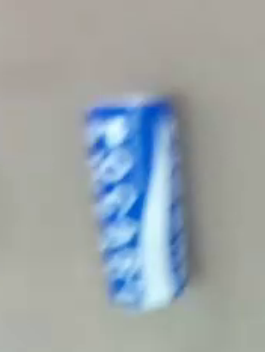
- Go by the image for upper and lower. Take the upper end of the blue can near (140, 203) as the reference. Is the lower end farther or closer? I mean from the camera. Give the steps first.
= Ends: lower (155, 310); upper (126, 97)
Axis, upper to lower (right, down, forward): x=0.14, y=0.99, z=0.09
Result: Farther
